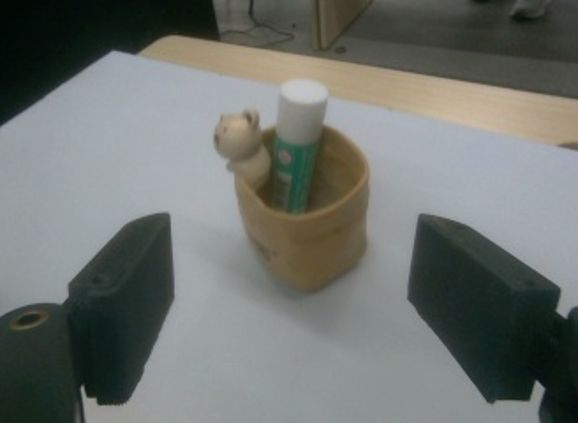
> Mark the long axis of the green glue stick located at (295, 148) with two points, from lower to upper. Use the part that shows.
(286, 212) and (306, 80)
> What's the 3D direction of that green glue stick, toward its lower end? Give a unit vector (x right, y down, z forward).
[-0.12, 0.72, 0.69]
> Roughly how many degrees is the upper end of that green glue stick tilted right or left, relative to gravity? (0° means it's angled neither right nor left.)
right by 13°
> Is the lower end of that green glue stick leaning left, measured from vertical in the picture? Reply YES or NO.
YES
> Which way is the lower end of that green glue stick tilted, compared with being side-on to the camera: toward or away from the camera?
away
